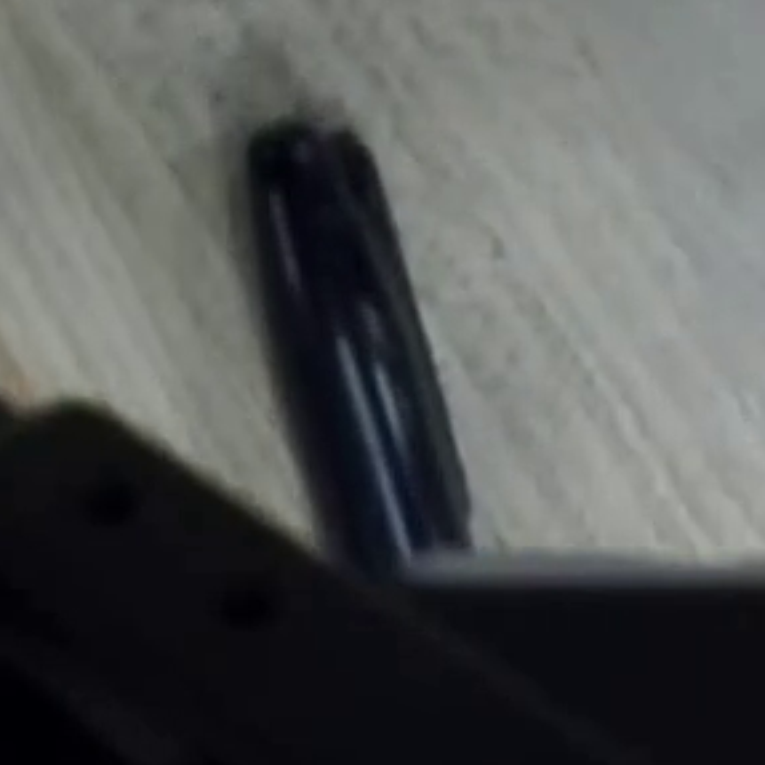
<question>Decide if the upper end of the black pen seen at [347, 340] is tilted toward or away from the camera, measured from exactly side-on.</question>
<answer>Toward</answer>
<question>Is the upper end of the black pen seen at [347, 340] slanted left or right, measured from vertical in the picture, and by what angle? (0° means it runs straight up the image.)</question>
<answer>Left by 14 deg</answer>
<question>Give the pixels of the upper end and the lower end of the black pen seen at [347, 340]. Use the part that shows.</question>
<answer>[291, 119] and [407, 573]</answer>
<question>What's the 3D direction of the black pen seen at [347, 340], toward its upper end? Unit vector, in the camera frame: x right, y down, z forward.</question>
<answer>(-0.22, -0.91, -0.36)</answer>
